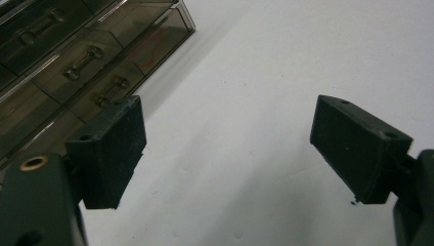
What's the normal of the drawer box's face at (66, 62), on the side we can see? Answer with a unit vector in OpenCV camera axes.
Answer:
x=0.71, y=0.32, z=-0.63
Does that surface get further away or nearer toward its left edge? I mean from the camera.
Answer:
Nearer
